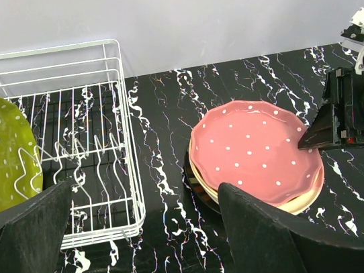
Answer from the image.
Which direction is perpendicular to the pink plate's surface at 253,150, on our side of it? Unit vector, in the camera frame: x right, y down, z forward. [0.06, -0.59, -0.81]
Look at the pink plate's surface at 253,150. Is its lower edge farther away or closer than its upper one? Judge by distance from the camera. closer
